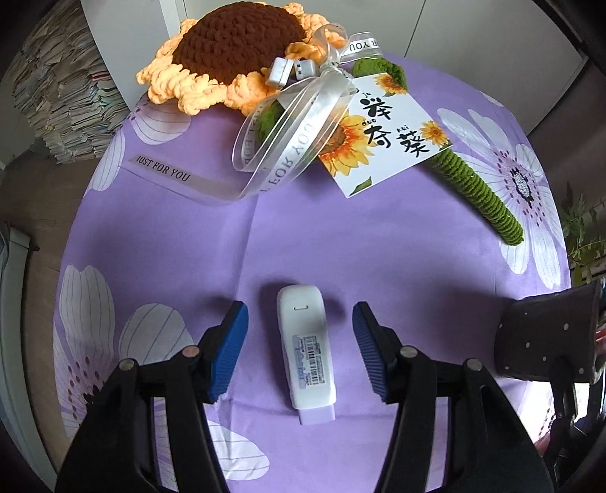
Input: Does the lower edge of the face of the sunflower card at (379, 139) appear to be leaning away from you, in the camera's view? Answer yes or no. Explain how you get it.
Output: Normal (right, down, forward): x=0.05, y=-0.17, z=-0.98
Result: No
